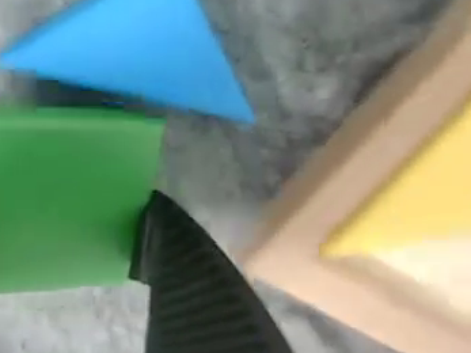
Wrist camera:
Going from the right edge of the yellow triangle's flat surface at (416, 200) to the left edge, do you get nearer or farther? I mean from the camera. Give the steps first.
Normal (right, down, forward): [0.19, 0.50, -0.84]
Result: Nearer
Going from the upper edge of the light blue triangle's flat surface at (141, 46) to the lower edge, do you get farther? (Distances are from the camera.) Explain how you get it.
Normal (right, down, forward): [0.26, 0.50, -0.83]
Result: Yes
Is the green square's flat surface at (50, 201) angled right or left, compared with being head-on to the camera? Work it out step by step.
Normal (right, down, forward): [0.45, 0.41, -0.79]
Result: Right
